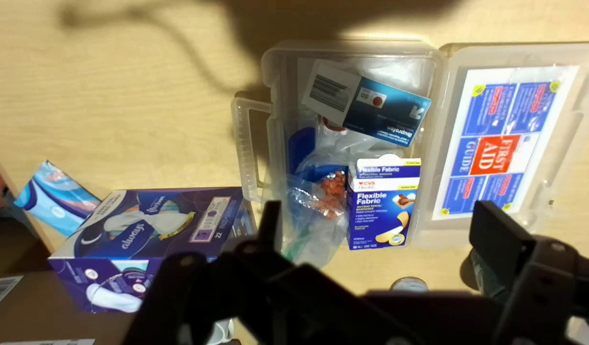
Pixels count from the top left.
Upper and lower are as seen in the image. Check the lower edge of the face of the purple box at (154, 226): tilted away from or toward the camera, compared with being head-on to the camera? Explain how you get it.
Normal (right, down, forward): x=-0.11, y=-0.85, z=-0.51
Result: toward

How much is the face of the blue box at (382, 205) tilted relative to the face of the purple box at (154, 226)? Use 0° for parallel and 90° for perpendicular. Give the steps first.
Normal (right, down, forward): x=0.08, y=0.55, z=-0.83
Other normal: x=-0.11, y=-0.85, z=-0.51
Result: 87 deg

